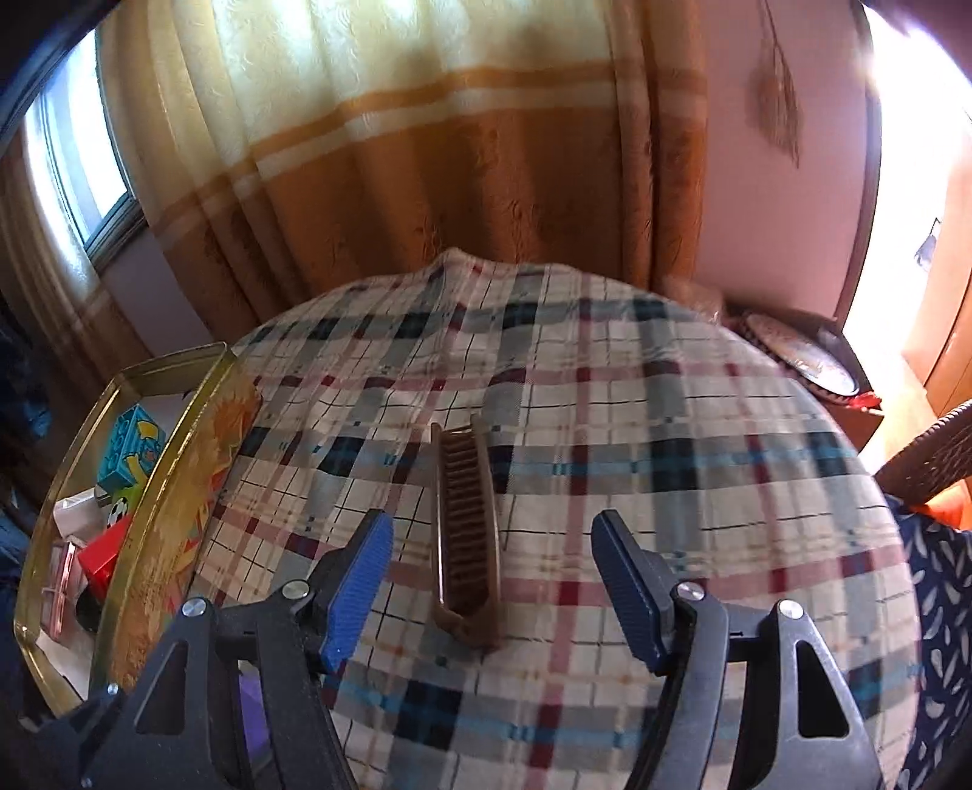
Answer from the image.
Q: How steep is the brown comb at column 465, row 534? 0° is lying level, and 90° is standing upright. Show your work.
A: Ends: upper column 461, row 417; lower column 472, row 649
Axis, lower to upper (right, down, forward): [-0.07, -0.69, 0.72]
Up: [-0.22, -0.67, -0.71]
Result: 2 degrees
